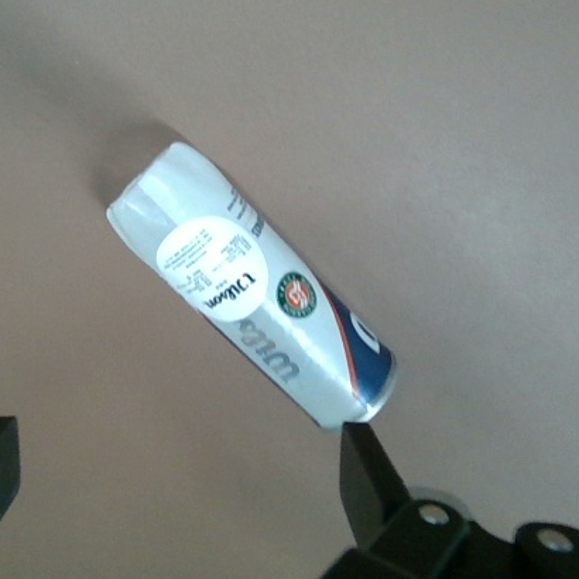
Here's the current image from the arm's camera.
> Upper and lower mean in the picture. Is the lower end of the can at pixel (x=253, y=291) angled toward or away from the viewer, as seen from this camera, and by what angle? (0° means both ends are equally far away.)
20 degrees away from the viewer
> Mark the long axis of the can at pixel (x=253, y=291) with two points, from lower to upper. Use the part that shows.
(x=372, y=416) and (x=141, y=172)
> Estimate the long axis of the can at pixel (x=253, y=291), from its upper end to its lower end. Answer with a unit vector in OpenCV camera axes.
(0.63, 0.69, 0.35)
